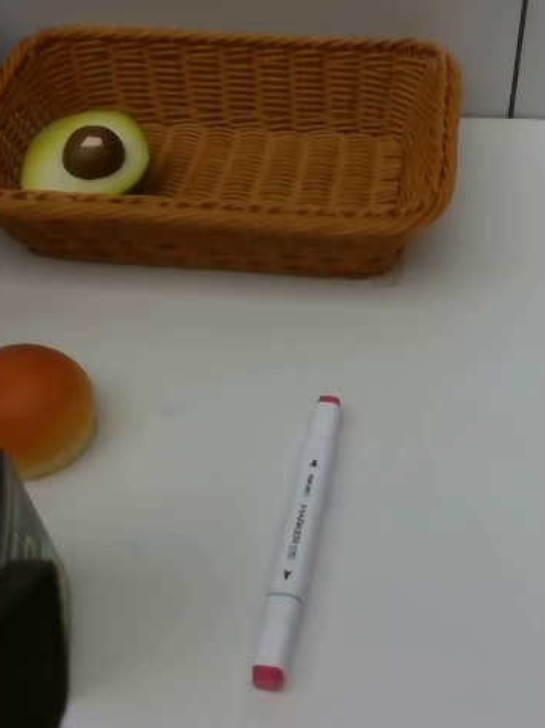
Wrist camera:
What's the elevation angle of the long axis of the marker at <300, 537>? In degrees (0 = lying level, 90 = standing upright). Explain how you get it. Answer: Ends: upper <330, 396>; lower <267, 690>
Axis, lower to upper (right, down, forward): [0.20, -0.70, 0.68]
Up: [-0.08, -0.67, -0.74]
Result: 3 deg
